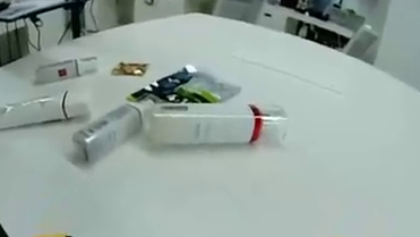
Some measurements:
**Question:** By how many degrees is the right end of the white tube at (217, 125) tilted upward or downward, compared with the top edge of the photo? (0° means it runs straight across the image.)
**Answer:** 0 degrees

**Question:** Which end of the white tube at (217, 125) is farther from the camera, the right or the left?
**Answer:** the right end

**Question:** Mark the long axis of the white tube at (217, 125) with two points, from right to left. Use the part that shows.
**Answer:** (286, 125) and (147, 126)

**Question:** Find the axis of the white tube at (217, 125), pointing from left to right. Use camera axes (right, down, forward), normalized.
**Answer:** [0.96, 0.00, 0.28]

